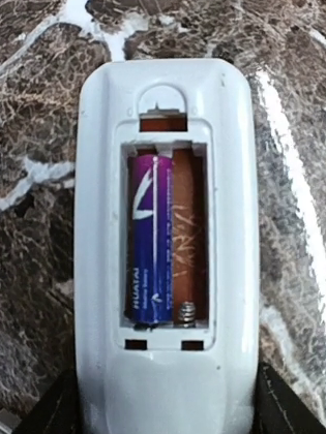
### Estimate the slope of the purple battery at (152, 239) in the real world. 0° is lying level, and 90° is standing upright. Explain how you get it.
Ends: upper (151, 155); lower (153, 323)
Axis, lower to upper (right, down, forward): [-0.02, -0.99, 0.11]
Up: [-0.11, -0.11, -0.99]
Result: 0°.

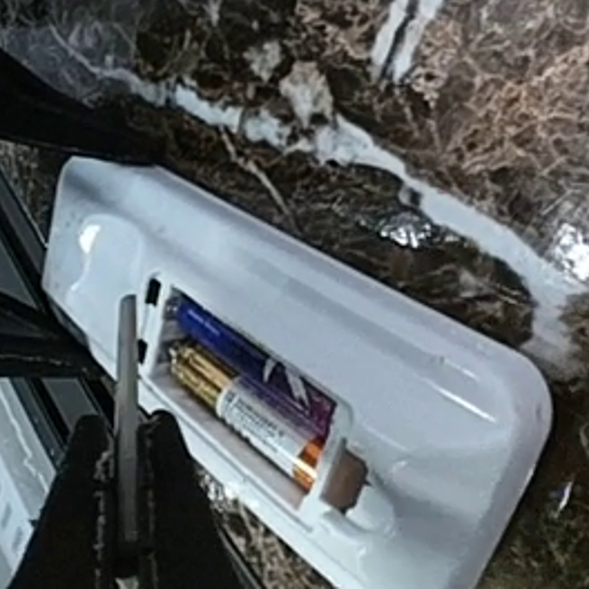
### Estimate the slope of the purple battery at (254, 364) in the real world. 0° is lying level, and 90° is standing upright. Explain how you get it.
Ends: left (172, 305); right (336, 421)
Axis, right to left (right, down, forward): [-0.73, -0.45, 0.51]
Up: [-0.71, 0.14, -0.69]
Result: 6°.

